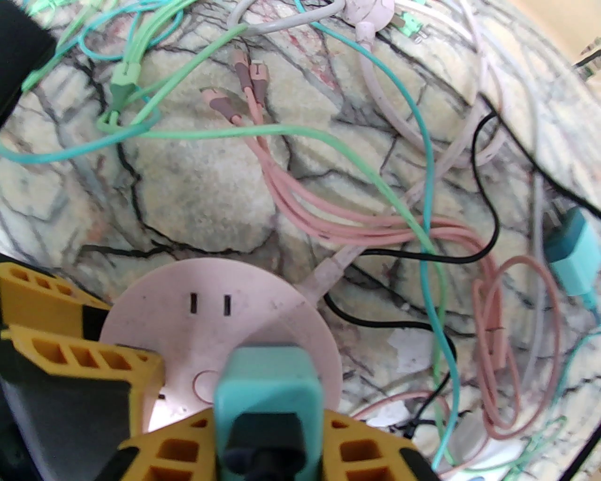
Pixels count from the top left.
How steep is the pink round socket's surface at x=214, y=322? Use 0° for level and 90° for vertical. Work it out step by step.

Normal (right, down, forward): x=0.09, y=-0.09, z=-0.99
Up: x=0.09, y=-0.10, z=-0.99
Result: 1°

